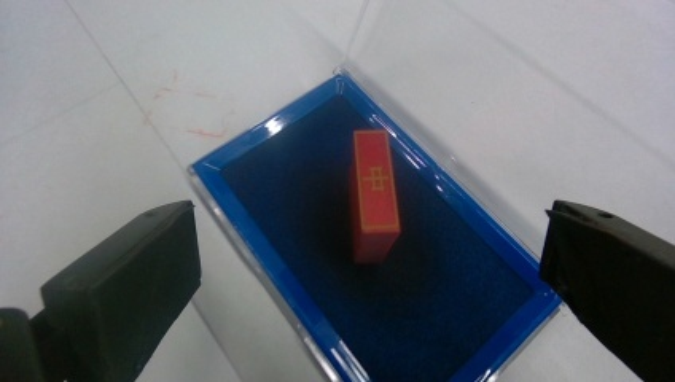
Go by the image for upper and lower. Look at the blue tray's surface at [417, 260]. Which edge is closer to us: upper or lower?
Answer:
The lower edge
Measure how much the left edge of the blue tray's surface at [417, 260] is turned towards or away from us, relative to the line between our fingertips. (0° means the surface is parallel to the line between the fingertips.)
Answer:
0°
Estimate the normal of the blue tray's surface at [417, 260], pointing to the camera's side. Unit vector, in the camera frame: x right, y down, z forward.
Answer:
x=0.01, y=-0.40, z=-0.92
